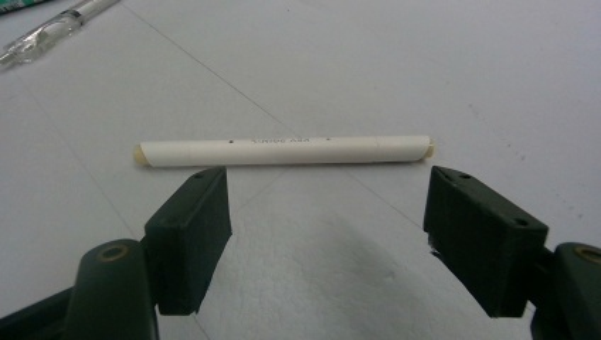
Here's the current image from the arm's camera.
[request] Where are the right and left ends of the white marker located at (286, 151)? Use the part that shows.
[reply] (433, 148) and (133, 155)
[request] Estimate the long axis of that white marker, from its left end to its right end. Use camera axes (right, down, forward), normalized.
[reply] x=1.00, y=-0.03, z=0.00
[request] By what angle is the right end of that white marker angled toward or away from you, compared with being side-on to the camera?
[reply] toward by 3 degrees
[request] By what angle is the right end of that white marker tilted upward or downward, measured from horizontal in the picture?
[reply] up by 1 degree
